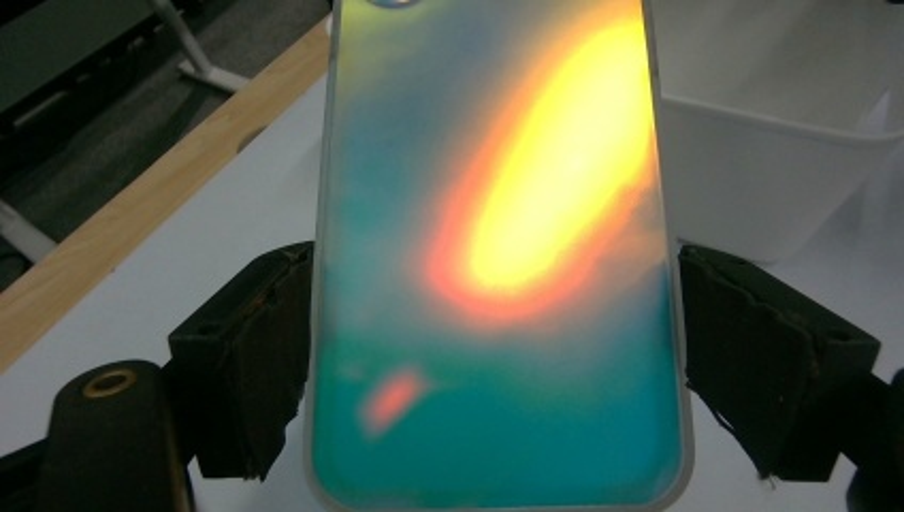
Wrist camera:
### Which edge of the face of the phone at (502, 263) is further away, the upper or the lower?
The upper edge

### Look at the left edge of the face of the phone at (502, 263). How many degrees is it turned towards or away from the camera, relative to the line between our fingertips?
0°

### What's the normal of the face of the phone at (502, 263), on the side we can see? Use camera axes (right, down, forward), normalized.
x=-0.01, y=-0.22, z=-0.98

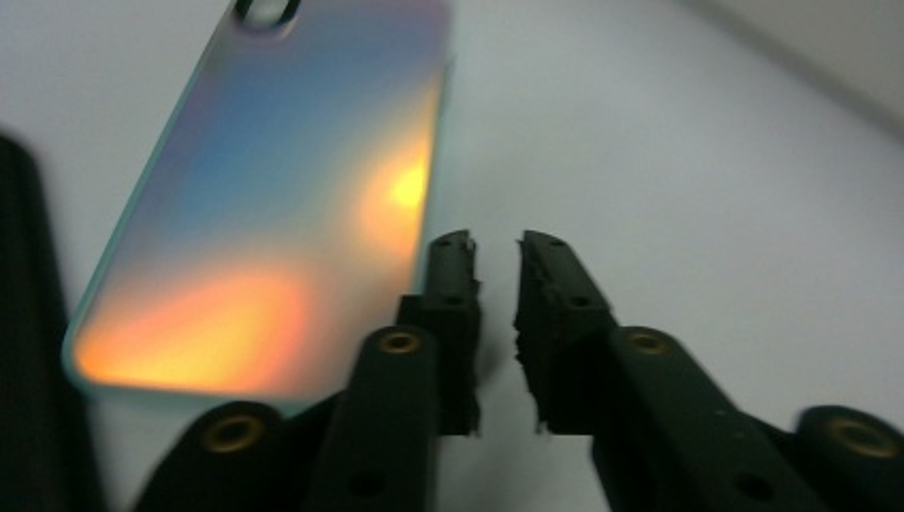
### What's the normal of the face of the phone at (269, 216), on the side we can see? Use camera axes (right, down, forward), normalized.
x=0.17, y=-0.47, z=-0.87

